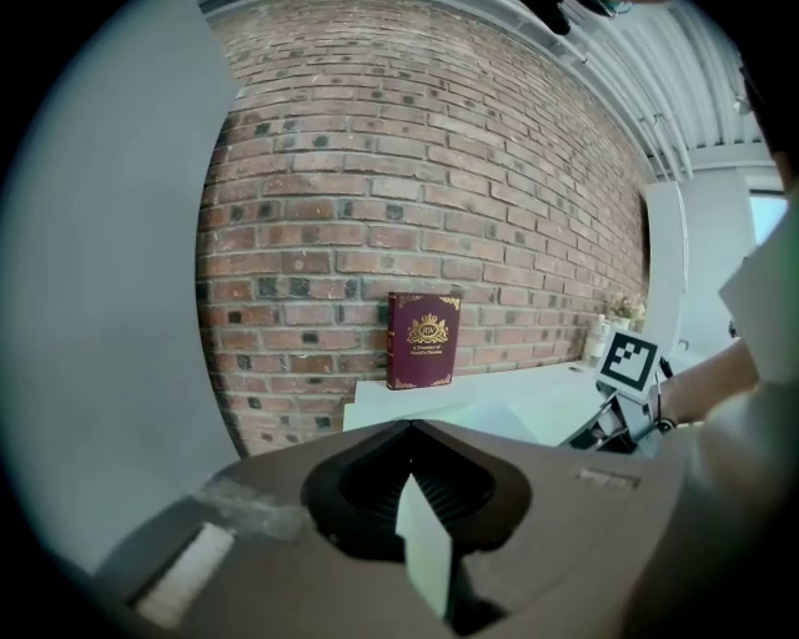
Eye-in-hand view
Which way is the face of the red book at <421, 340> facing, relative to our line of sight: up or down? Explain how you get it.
Normal (right, down, forward): [0.22, 0.16, -0.96]
Result: down
